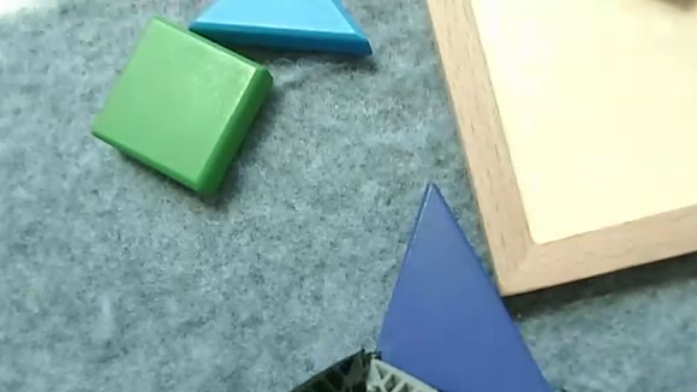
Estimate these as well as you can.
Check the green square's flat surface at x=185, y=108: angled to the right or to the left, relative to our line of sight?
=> to the left
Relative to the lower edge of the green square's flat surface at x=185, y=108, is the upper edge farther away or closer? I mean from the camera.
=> farther away
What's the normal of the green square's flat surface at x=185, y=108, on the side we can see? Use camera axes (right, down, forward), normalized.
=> [-0.20, -0.21, -0.96]
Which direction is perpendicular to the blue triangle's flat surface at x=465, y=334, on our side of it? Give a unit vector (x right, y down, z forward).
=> [-0.23, -0.25, -0.94]
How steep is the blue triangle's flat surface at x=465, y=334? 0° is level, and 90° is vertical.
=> 1°
